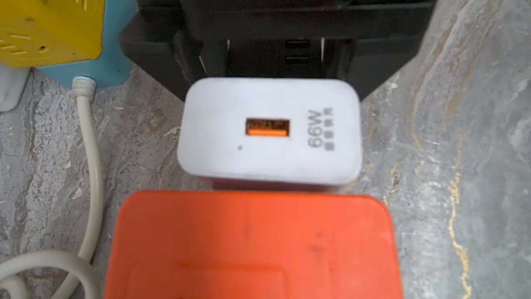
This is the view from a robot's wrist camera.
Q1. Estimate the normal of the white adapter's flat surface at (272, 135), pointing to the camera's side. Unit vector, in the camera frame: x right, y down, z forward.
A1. x=-0.04, y=-0.22, z=-0.97

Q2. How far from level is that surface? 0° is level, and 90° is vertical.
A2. 3°

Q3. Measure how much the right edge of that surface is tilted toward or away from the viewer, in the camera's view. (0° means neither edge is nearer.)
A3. 1° toward

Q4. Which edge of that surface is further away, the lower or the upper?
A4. upper

